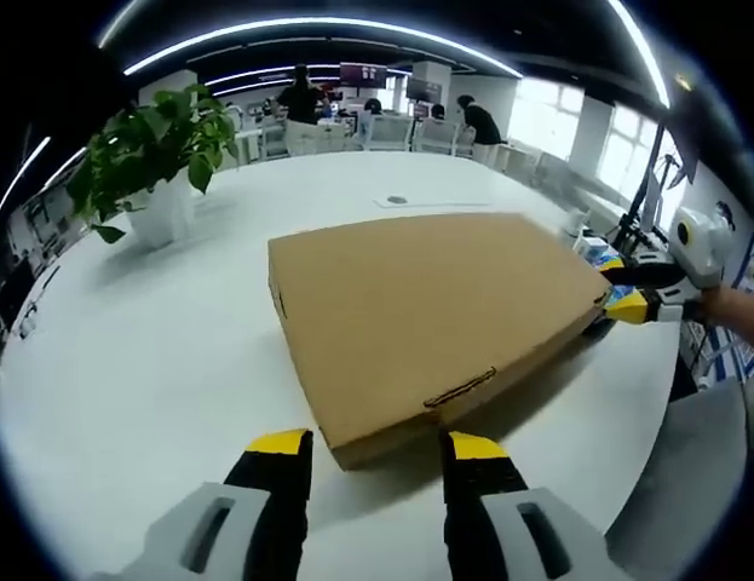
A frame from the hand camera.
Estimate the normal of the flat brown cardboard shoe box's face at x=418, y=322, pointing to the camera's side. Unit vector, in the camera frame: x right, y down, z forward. (0.06, -0.75, -0.66)
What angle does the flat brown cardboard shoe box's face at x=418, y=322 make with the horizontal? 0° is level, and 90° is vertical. 1°
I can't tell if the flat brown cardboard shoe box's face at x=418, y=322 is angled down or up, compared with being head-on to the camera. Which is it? up
